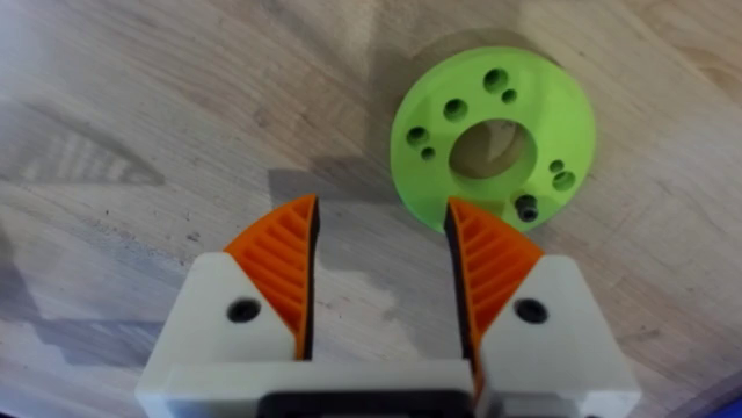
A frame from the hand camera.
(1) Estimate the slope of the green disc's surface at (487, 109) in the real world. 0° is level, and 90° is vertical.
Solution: 1°.
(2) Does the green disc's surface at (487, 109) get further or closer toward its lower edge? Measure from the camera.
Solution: Further.
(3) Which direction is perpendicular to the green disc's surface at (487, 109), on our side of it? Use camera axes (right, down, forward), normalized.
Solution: [-0.03, 0.53, -0.85]
